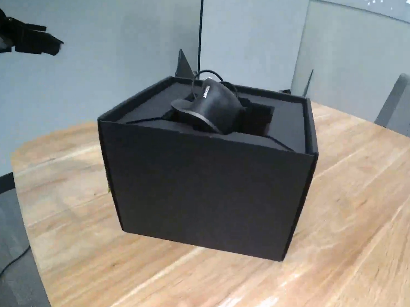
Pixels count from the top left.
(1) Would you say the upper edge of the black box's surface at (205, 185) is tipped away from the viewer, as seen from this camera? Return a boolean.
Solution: False
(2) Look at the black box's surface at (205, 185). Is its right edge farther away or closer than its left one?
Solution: Closer.
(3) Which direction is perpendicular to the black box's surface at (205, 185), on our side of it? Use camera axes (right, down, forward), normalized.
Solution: [-0.25, 0.43, -0.87]
